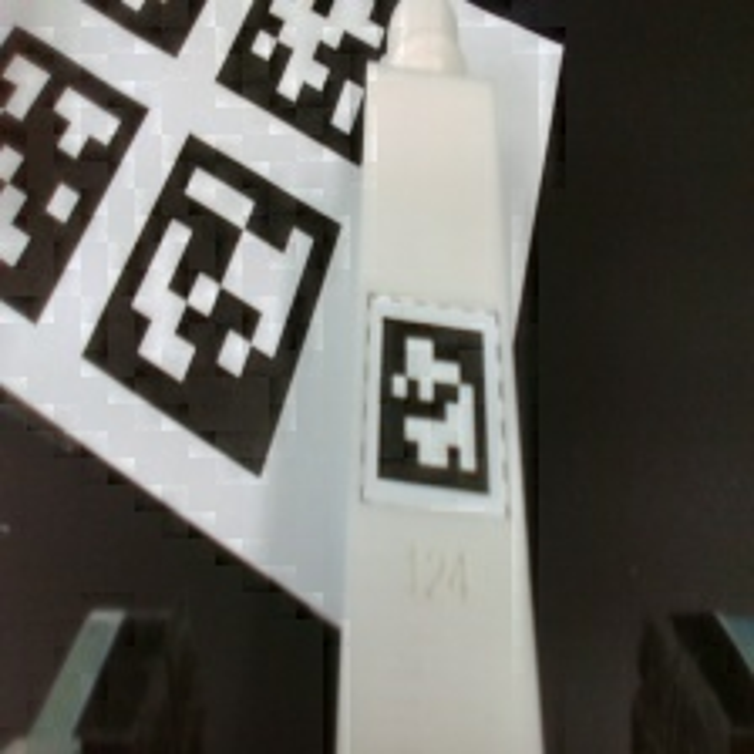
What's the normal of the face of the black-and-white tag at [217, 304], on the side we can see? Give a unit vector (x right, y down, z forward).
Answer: x=0.06, y=-0.54, z=-0.84
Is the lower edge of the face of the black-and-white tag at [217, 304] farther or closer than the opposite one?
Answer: Closer.
